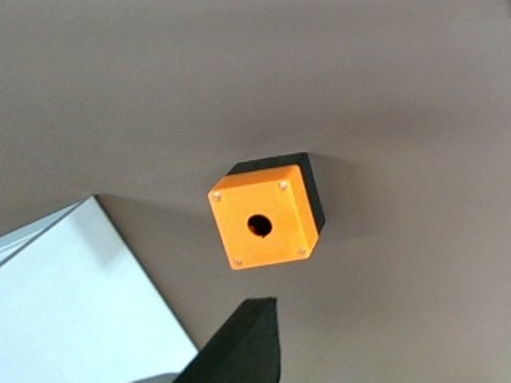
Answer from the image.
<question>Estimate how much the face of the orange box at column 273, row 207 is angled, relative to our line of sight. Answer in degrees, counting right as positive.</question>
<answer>-18</answer>
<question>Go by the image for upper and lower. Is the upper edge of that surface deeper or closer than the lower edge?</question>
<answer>closer</answer>
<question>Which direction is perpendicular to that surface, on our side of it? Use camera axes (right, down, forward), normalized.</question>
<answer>[-0.31, 0.41, -0.86]</answer>
